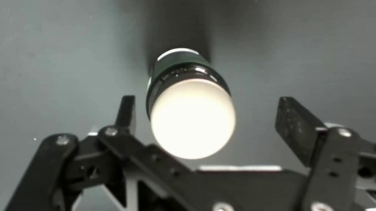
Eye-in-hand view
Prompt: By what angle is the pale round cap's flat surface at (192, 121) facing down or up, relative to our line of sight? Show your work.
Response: Normal (right, down, forward): x=0.14, y=0.28, z=-0.95
Result: down by 20°

